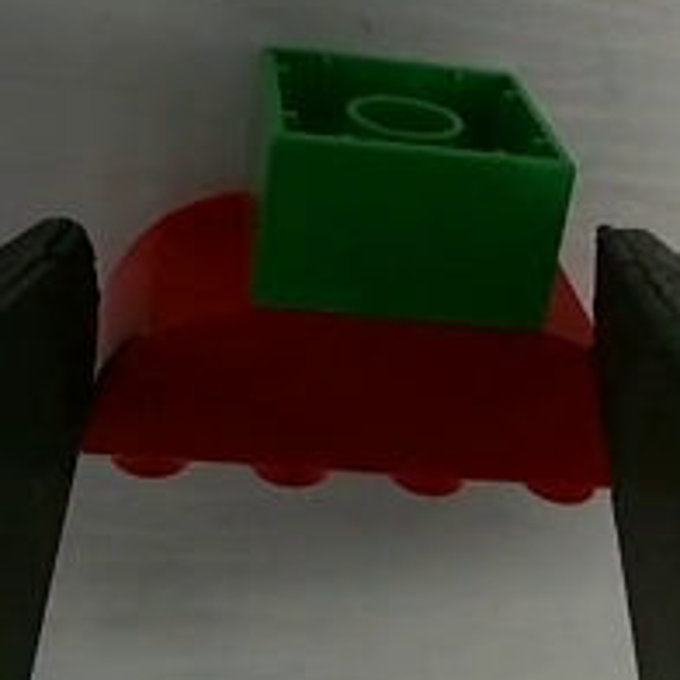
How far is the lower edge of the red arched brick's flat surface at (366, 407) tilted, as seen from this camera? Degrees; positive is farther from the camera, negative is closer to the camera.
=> 35
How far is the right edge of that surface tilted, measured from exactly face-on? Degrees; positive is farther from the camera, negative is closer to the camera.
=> 6
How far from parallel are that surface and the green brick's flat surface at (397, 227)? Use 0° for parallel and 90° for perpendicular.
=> 1°
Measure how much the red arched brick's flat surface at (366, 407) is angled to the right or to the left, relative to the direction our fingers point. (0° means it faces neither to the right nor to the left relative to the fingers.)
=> 7° right
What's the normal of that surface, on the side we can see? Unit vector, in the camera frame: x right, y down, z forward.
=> x=0.06, y=0.53, z=-0.84
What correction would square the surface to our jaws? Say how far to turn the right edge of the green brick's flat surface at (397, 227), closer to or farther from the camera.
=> turn it 7° closer to the camera
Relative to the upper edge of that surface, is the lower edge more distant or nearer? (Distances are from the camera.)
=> more distant
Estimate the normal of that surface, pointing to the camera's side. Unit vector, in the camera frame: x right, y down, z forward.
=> x=0.08, y=0.52, z=-0.85
